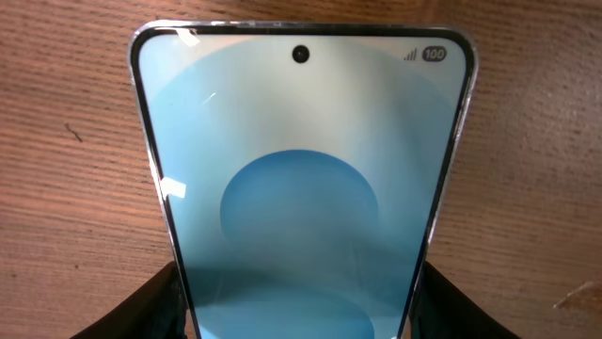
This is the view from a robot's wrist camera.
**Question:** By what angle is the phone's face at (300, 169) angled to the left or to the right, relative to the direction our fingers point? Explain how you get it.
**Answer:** Normal (right, down, forward): x=-0.01, y=0.43, z=-0.90
Fingers: x=0.01, y=-0.44, z=0.90
Result: 0°

